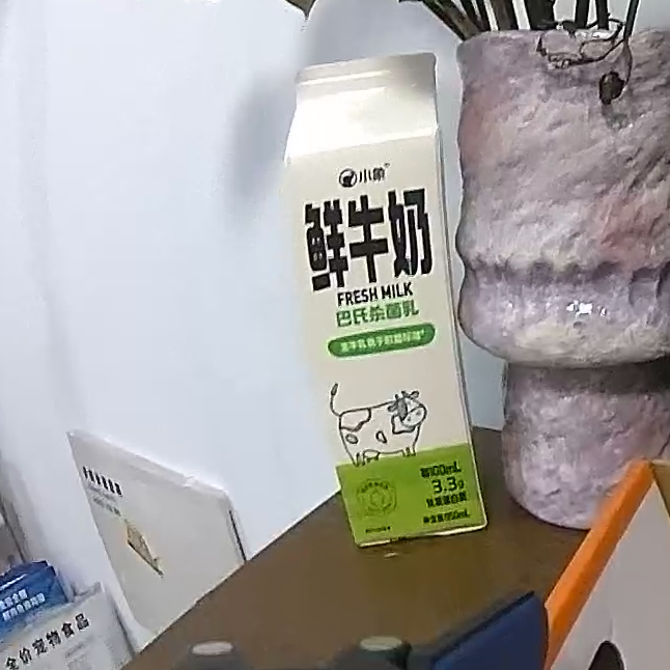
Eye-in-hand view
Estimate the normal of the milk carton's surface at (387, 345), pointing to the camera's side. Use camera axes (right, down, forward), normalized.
(-0.14, 0.29, -0.95)

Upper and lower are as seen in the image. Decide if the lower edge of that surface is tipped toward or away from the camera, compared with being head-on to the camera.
away

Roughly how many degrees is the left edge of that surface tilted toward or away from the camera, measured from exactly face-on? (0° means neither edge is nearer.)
away by 5°

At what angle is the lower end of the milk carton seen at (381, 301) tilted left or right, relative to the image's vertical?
right by 7°

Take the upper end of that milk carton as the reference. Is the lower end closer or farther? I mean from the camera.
farther

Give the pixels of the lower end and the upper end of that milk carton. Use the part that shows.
(424, 540) and (364, 59)

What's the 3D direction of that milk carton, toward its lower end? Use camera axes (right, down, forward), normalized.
(0.17, 0.95, 0.24)

